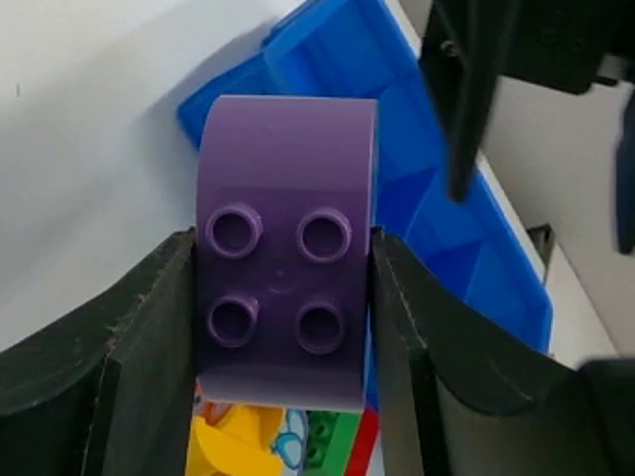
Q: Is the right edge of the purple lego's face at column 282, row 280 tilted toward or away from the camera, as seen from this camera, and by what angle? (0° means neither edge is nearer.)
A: 7° toward
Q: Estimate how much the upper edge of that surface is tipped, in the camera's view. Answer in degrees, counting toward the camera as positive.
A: 12
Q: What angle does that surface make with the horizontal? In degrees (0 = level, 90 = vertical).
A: 63°
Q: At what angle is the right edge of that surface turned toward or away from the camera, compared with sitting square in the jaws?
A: 5° toward
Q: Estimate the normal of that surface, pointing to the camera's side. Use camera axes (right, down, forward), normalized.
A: x=-0.08, y=0.14, z=-0.99
